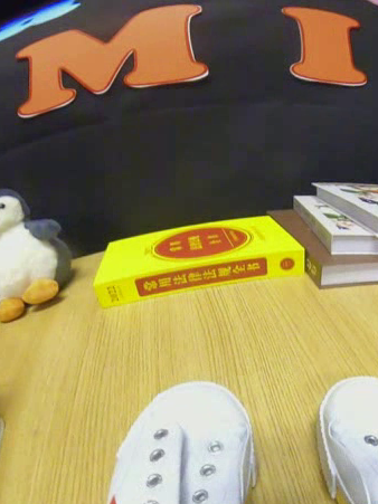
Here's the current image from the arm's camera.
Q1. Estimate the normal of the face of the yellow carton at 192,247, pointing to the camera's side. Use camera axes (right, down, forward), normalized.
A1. x=-0.17, y=-0.91, z=-0.37

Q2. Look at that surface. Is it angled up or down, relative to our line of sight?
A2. Up.

